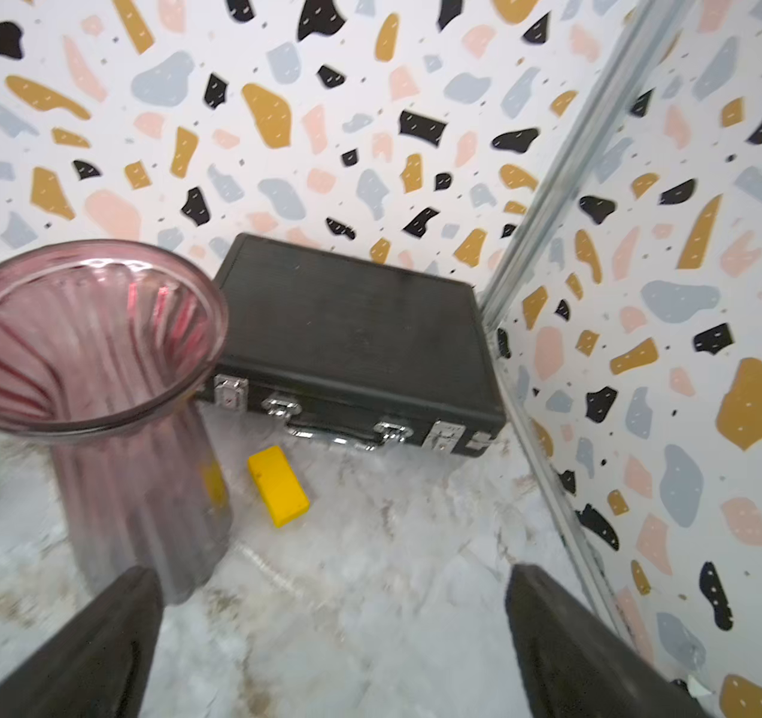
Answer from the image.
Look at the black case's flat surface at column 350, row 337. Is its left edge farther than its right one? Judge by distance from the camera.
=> no
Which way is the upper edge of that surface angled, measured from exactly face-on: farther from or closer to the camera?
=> farther from the camera
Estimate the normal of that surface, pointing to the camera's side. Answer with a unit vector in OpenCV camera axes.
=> [0.26, -0.70, -0.67]
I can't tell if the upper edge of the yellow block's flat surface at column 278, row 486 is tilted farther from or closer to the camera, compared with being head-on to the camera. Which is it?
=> farther from the camera
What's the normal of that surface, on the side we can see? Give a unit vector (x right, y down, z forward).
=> [0.27, -0.65, -0.71]
